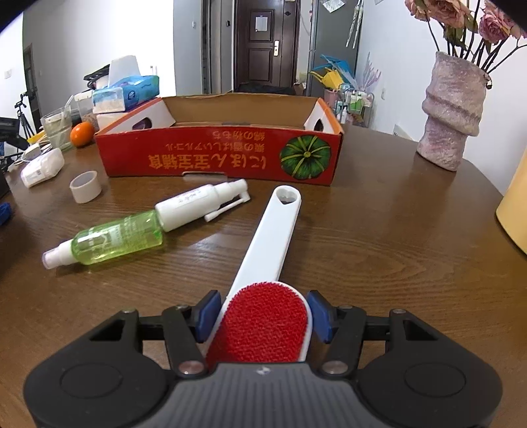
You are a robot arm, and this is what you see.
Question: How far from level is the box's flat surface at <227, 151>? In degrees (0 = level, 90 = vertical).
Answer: 87°

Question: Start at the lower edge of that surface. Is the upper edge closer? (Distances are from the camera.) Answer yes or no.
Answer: Yes

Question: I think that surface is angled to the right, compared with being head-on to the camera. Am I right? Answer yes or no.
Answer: No

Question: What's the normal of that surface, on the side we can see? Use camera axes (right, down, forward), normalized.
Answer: x=-0.09, y=0.65, z=-0.75

